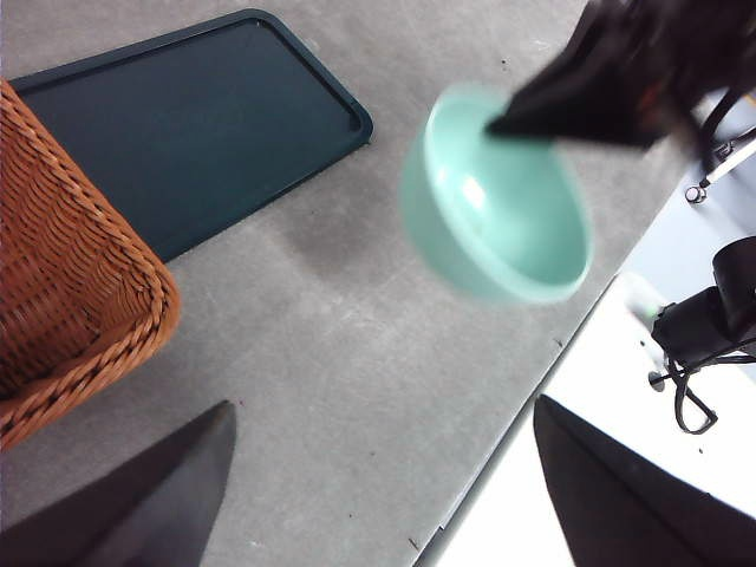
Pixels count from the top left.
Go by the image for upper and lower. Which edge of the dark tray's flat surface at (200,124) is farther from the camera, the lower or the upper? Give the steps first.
Normal (right, down, forward): [0.40, -0.45, -0.80]
Result: upper
